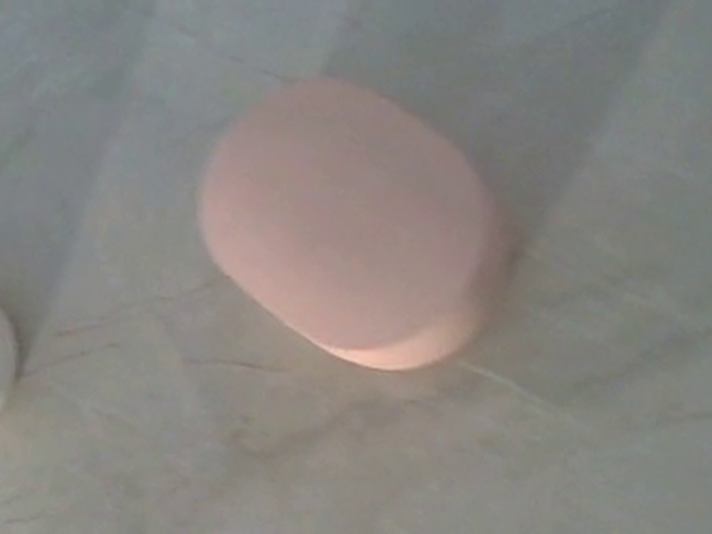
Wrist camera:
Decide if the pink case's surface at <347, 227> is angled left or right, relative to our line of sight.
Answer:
Left
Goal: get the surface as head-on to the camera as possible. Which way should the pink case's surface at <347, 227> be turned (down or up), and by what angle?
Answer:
Turn it 21 deg down
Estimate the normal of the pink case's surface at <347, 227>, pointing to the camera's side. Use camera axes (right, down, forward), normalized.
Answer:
(-0.35, -0.29, -0.89)
